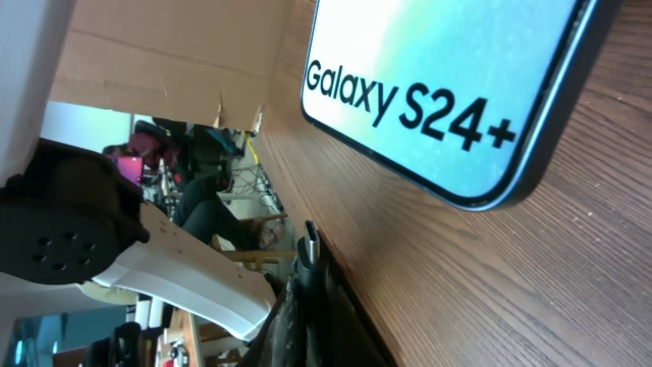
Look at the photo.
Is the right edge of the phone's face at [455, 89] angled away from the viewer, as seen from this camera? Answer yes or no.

no

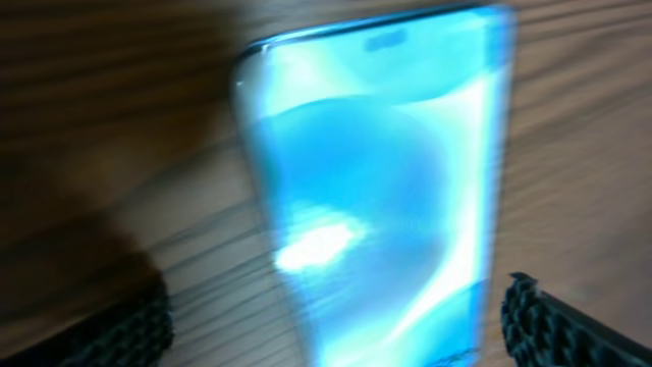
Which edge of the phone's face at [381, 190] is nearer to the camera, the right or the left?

left

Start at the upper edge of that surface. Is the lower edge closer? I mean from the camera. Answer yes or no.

no

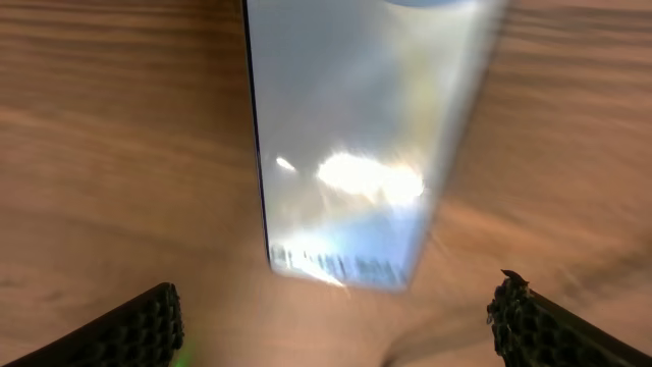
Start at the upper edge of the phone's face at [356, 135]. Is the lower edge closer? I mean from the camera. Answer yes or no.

no

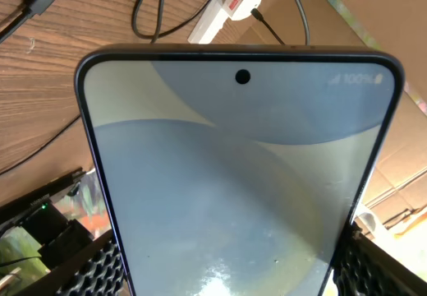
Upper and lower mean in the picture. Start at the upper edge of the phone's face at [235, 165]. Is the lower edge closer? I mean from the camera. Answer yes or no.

no

